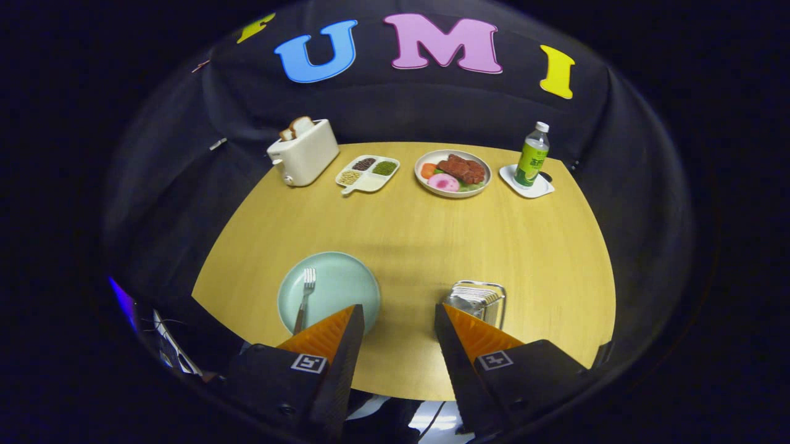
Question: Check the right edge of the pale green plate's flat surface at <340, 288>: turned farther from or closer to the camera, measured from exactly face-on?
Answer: Closer to the camera.

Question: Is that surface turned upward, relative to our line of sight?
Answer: Yep.

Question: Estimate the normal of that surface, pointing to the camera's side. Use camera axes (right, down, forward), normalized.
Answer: [-0.15, -0.57, -0.81]

